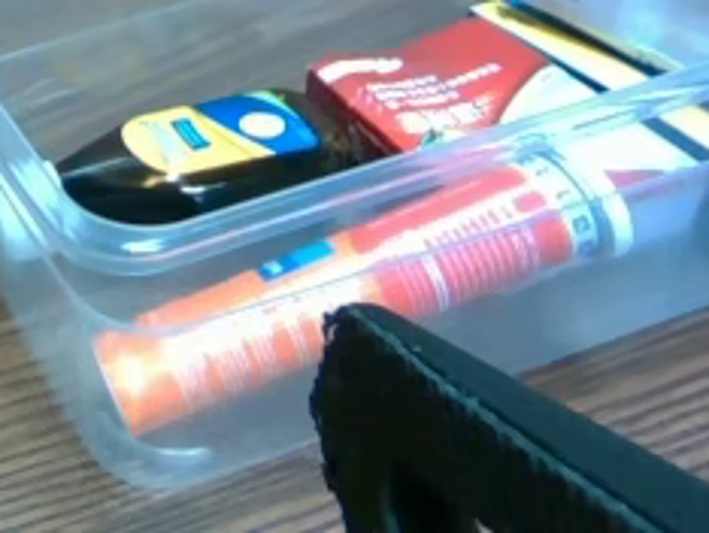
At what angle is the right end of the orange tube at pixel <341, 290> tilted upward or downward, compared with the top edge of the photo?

up by 22°

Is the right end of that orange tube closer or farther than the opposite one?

farther

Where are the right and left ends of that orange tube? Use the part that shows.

<608, 180> and <107, 385>

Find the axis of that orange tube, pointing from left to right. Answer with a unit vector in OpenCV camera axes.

x=0.78, y=-0.38, z=0.51

